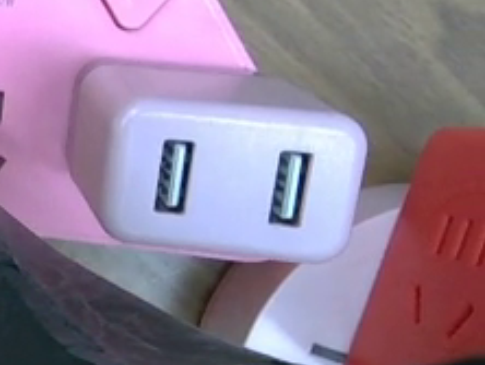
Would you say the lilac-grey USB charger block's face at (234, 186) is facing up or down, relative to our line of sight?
Down

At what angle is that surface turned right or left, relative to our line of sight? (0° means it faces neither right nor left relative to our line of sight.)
Right by 16°

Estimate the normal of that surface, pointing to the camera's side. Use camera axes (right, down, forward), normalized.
[0.28, 0.15, -0.95]

